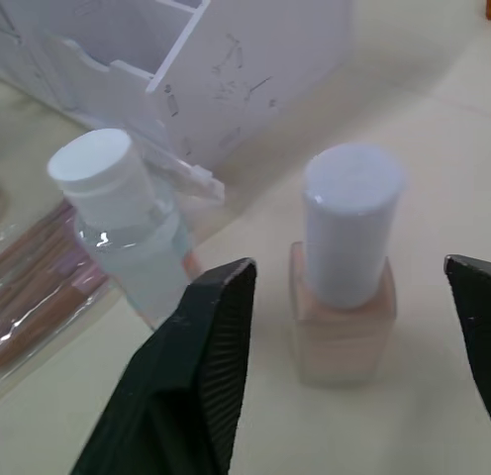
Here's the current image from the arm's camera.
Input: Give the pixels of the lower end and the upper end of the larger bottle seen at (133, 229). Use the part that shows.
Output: (179, 315) and (83, 134)
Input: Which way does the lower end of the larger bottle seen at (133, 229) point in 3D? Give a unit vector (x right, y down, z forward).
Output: x=0.16, y=0.68, z=0.71
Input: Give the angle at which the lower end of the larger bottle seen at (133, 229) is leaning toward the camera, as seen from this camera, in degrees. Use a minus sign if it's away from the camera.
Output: -42
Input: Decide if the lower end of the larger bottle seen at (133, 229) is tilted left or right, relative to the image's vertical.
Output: Right.
